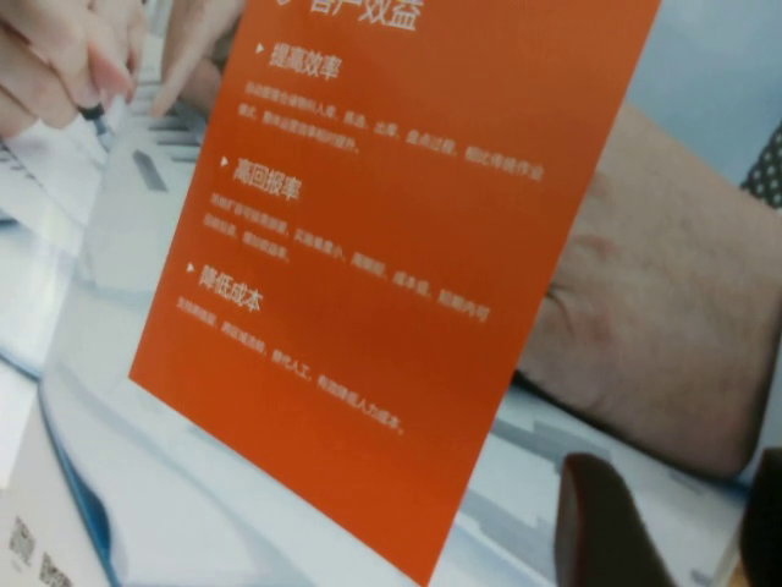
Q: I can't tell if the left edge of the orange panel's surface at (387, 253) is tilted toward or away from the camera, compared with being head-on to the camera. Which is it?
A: away from the camera
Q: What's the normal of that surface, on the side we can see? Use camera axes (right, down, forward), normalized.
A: (-0.55, -0.10, -0.83)
